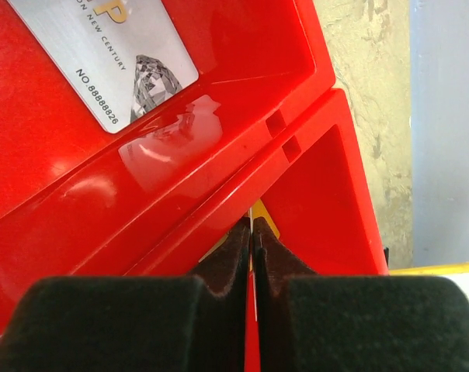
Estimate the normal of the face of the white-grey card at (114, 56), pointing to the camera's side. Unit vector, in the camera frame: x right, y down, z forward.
x=0.58, y=0.13, z=-0.81

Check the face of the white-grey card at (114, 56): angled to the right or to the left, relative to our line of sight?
right

